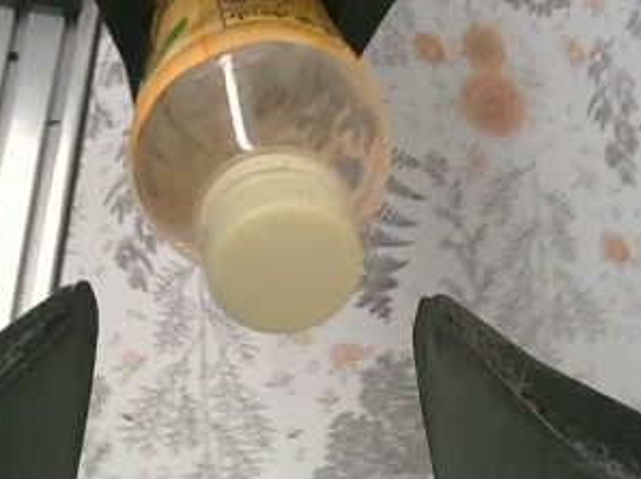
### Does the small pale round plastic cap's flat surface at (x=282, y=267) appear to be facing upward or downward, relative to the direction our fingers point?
up

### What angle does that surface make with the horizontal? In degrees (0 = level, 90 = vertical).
45°

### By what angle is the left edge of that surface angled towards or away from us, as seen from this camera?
towards by 6°

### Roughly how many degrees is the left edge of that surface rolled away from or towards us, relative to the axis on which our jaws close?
towards by 4°

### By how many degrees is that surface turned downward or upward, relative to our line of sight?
down by 31°

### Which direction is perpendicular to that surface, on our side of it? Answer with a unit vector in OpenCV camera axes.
[0.12, 0.49, -0.86]

